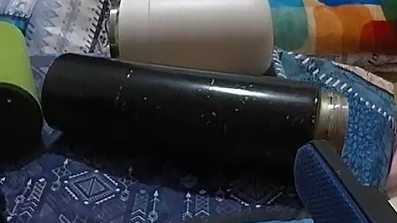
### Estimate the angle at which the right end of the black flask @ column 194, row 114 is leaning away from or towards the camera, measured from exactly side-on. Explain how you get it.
Ends: right column 345, row 130; left column 42, row 89
Axis, left to right (right, down, forward): (0.96, 0.13, -0.23)
Result: Towards by 16°

